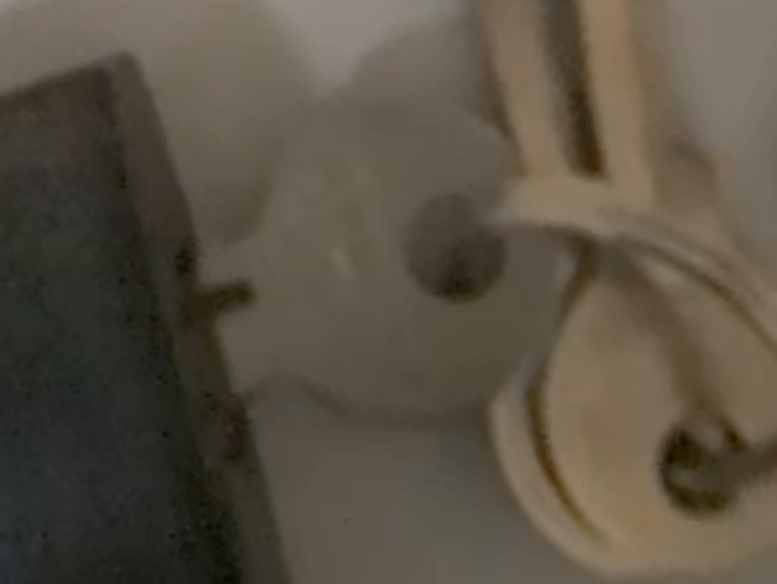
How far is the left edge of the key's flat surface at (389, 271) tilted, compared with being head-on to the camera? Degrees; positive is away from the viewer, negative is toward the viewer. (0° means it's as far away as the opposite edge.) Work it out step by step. Normal (right, down, forward): (0.02, 0.25, -0.97)
Result: -1
